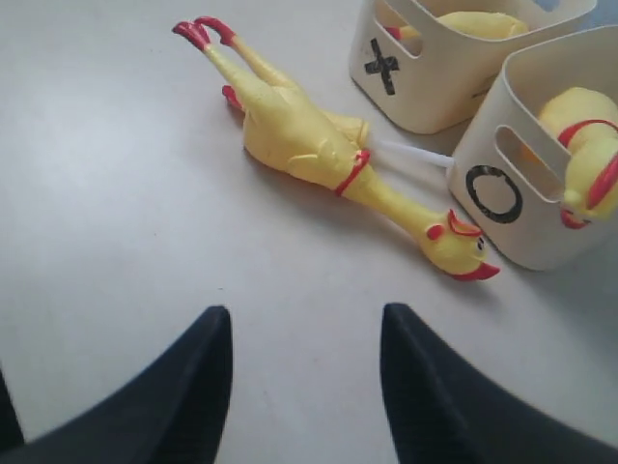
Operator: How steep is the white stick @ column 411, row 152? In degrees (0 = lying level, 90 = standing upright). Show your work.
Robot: Ends: left column 370, row 140; right column 453, row 163
Axis, right to left (right, down, forward): x=-0.93, y=-0.31, z=0.21
Up: x=0.19, y=-0.53, z=-0.83
Result: 11°
